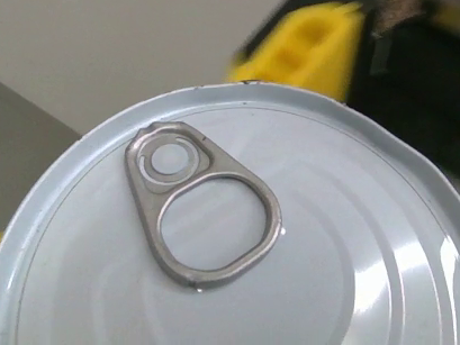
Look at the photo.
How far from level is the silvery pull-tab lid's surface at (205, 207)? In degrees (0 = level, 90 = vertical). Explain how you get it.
Normal (right, down, forward): (0.03, -0.51, -0.86)
Up: (0.29, -0.56, -0.77)
Result: 16°
